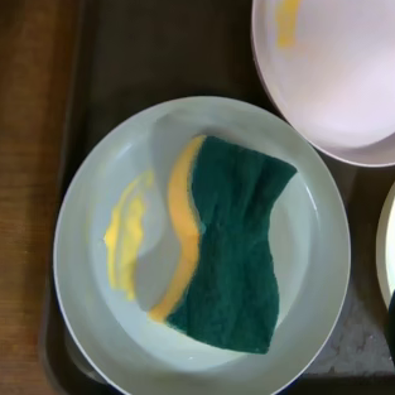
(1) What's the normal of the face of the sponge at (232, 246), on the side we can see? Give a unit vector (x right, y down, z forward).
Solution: x=0.31, y=-0.05, z=-0.95
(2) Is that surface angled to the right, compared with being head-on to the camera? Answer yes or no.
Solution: Yes.
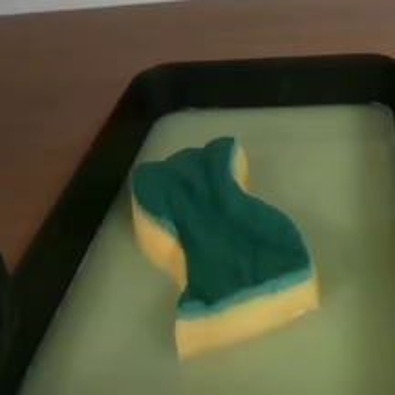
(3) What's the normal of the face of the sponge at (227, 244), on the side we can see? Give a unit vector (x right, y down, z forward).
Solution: x=-0.26, y=-0.70, z=-0.66
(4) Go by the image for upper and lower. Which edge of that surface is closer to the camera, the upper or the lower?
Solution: Lower.
